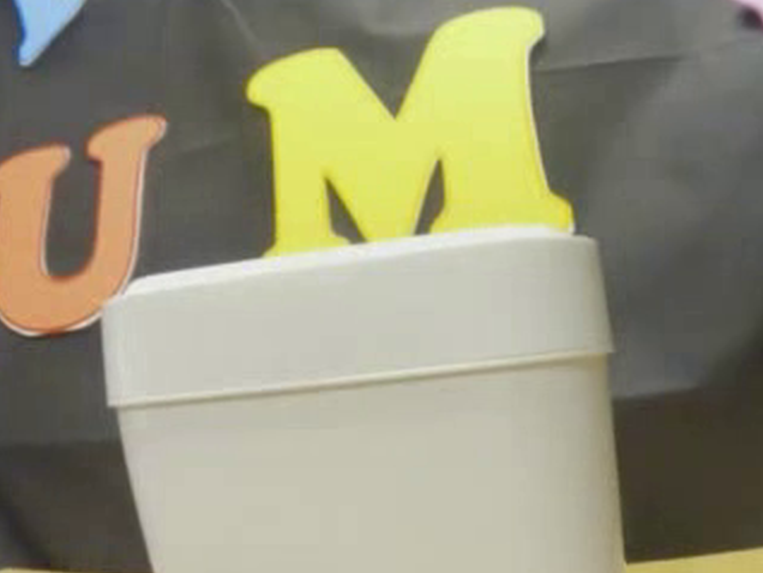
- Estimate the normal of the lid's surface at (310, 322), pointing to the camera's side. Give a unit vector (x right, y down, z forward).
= [-0.25, -0.03, -0.97]
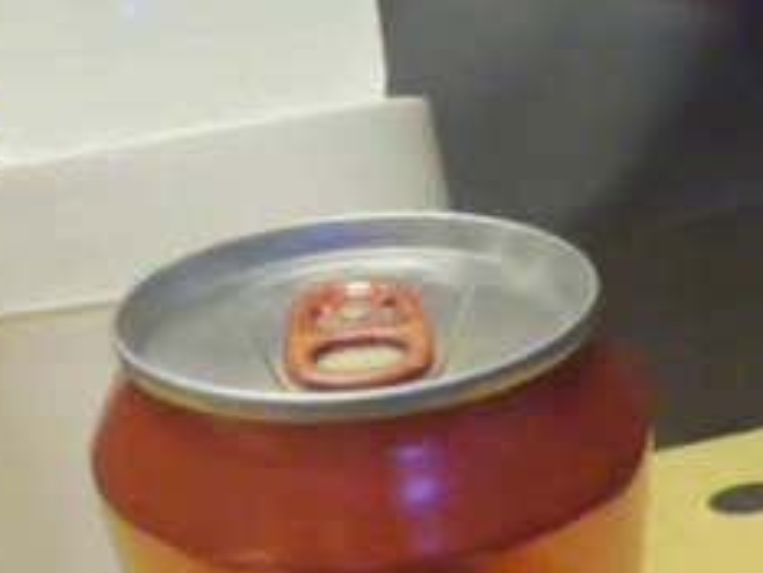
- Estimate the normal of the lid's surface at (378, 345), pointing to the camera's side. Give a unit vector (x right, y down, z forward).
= [-0.09, -0.89, -0.44]
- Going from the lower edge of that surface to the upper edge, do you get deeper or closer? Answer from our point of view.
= deeper
